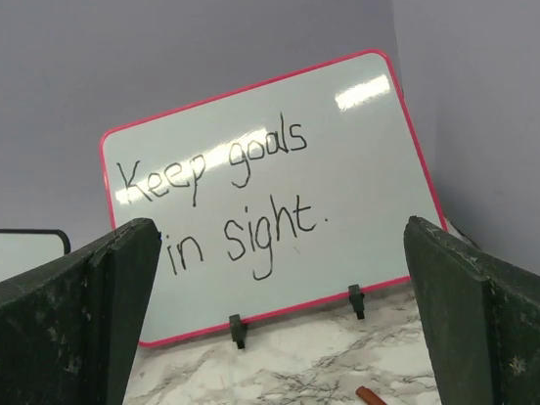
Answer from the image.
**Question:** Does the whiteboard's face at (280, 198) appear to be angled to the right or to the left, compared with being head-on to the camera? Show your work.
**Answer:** Normal (right, down, forward): [-0.19, -0.11, -0.98]
Result: left

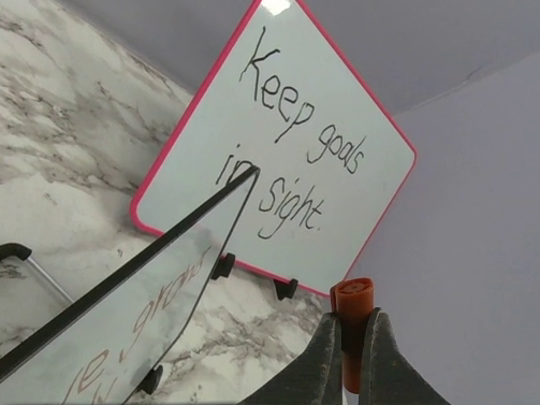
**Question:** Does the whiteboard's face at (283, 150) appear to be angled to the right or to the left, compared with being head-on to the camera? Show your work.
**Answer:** Normal (right, down, forward): [0.60, 0.38, -0.70]
Result: right

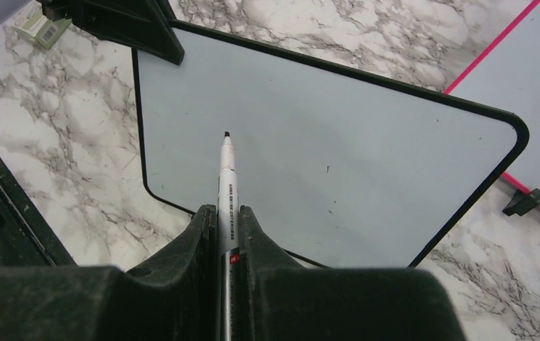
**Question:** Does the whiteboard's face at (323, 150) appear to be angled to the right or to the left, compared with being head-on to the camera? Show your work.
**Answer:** Normal (right, down, forward): [-0.27, 0.55, -0.79]
Result: left

